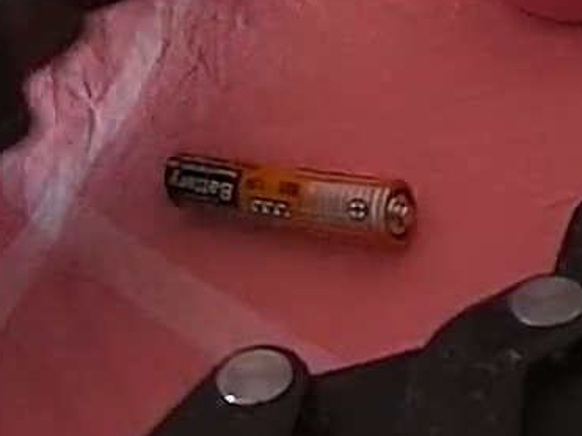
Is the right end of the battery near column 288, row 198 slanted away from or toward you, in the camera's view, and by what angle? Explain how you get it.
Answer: Ends: right column 414, row 219; left column 164, row 172
Axis, left to right (right, down, forward): [0.79, 0.12, -0.60]
Result: 38 degrees toward
